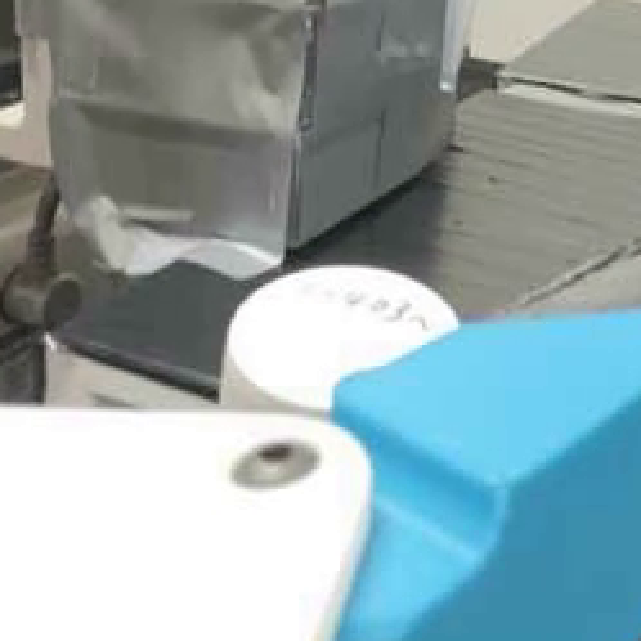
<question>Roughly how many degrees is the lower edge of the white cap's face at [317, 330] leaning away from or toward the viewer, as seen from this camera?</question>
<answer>51° toward</answer>
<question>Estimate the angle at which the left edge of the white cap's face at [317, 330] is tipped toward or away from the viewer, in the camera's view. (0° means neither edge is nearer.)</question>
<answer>2° toward</answer>
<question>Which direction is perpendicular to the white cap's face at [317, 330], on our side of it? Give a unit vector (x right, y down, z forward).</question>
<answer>x=0.03, y=-0.78, z=-0.63</answer>
